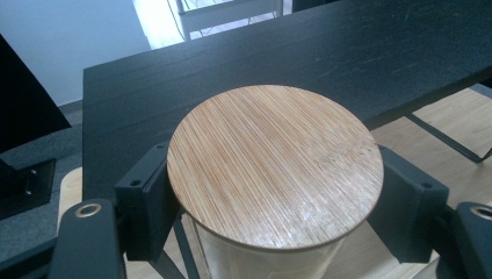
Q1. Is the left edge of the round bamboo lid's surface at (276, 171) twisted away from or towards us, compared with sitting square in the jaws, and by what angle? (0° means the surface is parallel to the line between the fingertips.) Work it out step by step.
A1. Normal (right, down, forward): [-0.02, -0.67, -0.74]
Line between the fingertips: [1.00, 0.00, 0.00]
Result: 1 degree away from us

